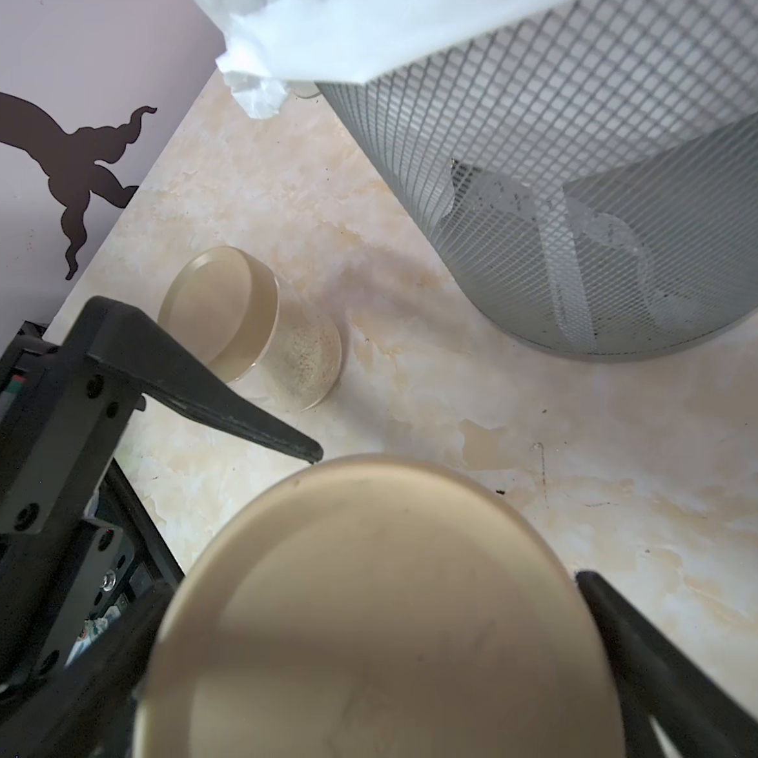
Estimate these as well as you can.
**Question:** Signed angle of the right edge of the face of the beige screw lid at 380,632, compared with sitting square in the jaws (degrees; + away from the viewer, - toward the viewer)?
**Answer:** -2

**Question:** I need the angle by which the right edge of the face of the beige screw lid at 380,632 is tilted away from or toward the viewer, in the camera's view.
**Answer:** toward by 2 degrees

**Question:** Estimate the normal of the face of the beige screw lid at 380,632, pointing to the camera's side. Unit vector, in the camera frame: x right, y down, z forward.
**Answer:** [-0.03, -0.28, -0.96]

